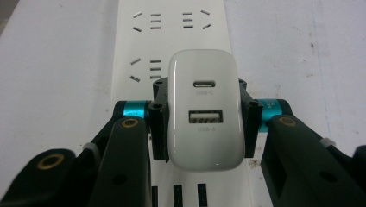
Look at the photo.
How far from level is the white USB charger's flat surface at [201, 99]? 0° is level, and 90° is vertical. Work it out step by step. Normal (right, down, forward): (0.00, -0.30, -0.95)
Up: (0.00, -0.32, -0.95)
Result: 1°.
